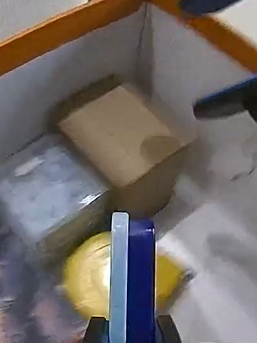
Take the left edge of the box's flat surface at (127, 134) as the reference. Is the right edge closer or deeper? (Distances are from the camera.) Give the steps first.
Normal (right, down, forward): [0.16, -0.56, -0.82]
Result: deeper
